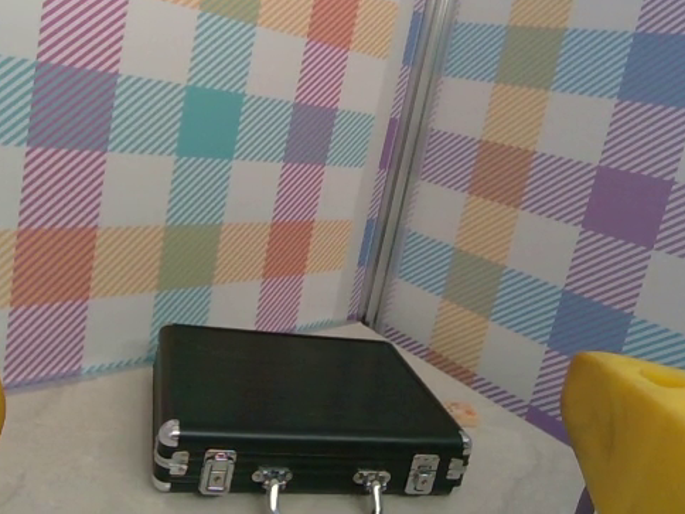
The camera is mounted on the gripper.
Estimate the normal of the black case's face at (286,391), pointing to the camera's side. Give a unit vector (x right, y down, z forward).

[0.22, -0.93, -0.28]

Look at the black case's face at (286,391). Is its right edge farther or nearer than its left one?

farther

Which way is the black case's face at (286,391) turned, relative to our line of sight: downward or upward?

up

